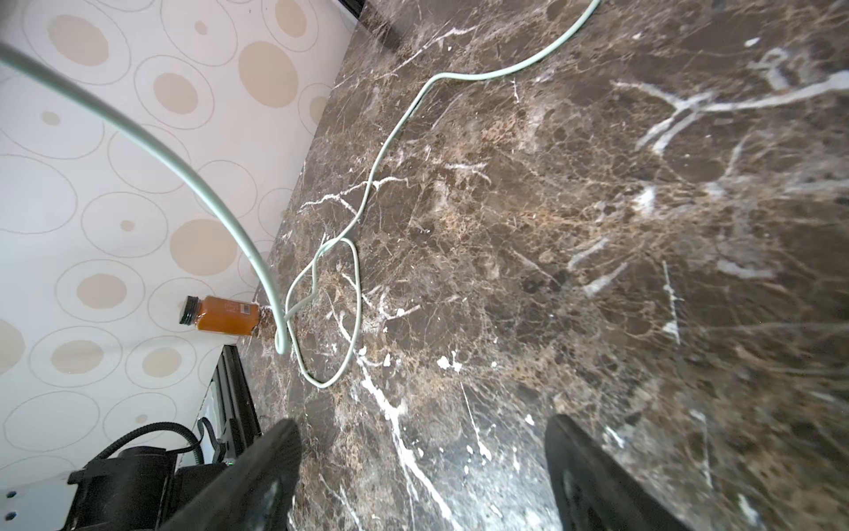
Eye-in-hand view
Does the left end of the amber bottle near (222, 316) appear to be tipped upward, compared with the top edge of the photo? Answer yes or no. Yes
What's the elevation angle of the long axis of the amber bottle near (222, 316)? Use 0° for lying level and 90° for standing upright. 89 degrees
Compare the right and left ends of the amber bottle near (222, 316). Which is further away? Right
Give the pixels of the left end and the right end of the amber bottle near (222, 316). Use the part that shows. (183, 309) and (258, 322)
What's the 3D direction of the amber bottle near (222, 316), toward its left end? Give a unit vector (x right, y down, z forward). (-0.70, -0.29, -0.65)
